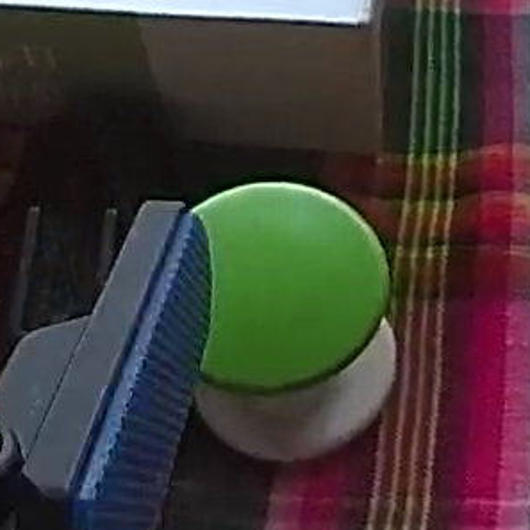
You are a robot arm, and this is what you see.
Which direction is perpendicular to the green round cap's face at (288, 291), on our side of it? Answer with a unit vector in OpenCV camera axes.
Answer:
x=-0.15, y=-0.46, z=-0.87
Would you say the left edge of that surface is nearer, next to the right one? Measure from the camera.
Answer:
No
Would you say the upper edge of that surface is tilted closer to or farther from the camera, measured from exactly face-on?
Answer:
Farther
